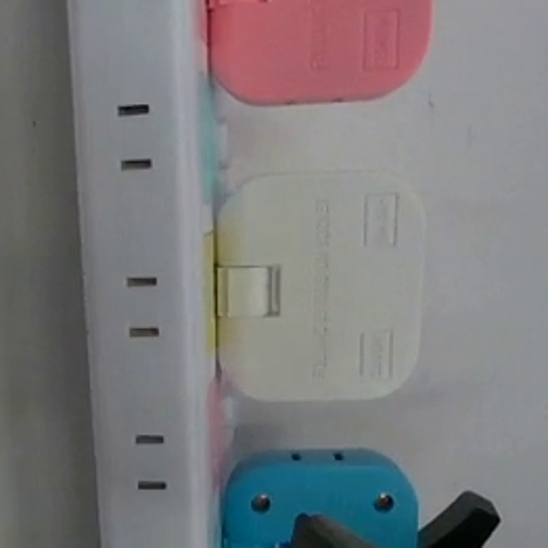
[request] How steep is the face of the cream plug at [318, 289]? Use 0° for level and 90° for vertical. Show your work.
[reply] Normal (right, down, forward): [0.09, 0.08, -0.99]
Up: [0.78, 0.04, -0.62]
Result: 47°.
